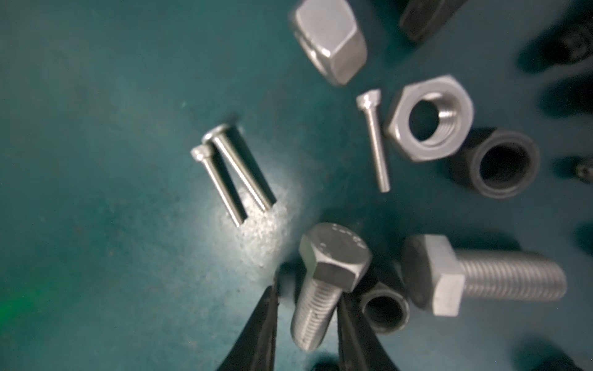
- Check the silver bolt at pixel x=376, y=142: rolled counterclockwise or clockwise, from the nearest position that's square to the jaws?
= Counterclockwise.
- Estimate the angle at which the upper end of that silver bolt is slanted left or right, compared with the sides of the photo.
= Left by 11 deg.
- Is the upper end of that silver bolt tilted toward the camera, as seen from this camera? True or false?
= True.
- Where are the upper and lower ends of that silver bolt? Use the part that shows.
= x=366, y=91 and x=385, y=192
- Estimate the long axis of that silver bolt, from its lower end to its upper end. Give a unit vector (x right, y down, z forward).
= (-0.28, -0.93, -0.23)
